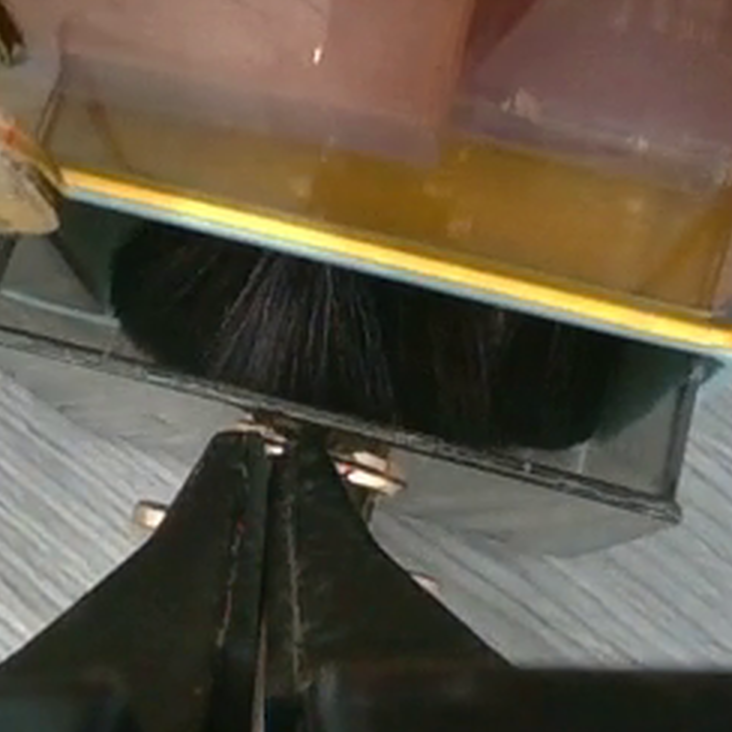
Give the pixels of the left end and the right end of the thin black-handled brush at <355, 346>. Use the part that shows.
<107, 279> and <608, 415>
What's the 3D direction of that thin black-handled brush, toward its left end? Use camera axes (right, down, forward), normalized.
(-0.97, -0.26, -0.01)
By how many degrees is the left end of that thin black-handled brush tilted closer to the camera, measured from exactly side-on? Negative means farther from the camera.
0
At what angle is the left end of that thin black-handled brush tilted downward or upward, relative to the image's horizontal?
up by 15 degrees
